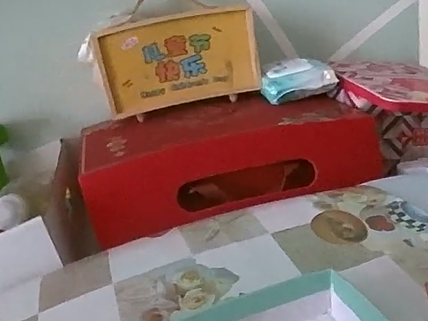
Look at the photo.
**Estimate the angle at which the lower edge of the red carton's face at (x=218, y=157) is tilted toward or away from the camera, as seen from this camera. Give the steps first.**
Normal (right, down, forward): x=0.19, y=-0.07, z=-0.98
Result: 5° toward

